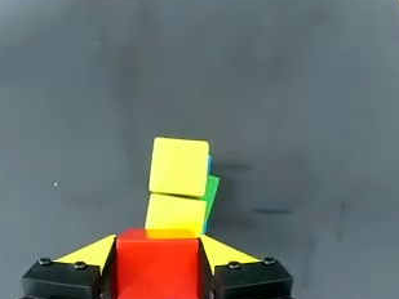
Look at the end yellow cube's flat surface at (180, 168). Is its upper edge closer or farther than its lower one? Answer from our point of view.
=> farther
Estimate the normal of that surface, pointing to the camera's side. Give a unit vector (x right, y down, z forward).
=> x=0.03, y=-0.21, z=-0.98
